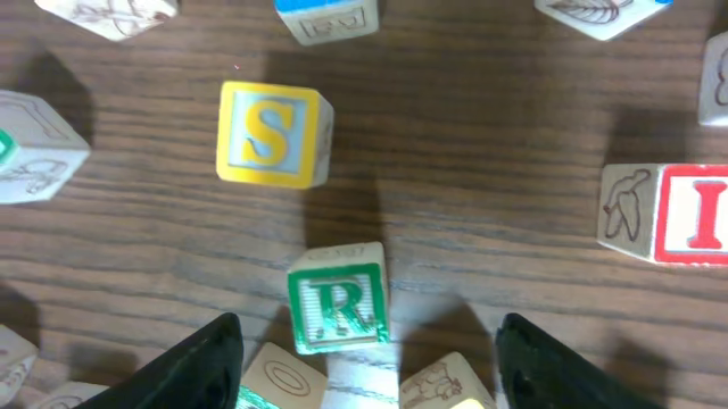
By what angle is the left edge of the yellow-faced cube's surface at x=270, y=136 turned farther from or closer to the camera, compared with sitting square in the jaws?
3° farther

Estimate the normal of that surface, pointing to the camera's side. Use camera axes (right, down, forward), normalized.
x=-0.07, y=0.10, z=-0.99

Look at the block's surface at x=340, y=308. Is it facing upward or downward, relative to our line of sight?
down

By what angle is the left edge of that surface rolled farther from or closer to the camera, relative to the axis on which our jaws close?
4° farther

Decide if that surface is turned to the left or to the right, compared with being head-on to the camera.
left

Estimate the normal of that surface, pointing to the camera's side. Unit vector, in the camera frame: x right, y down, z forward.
x=-0.08, y=0.13, z=-0.99

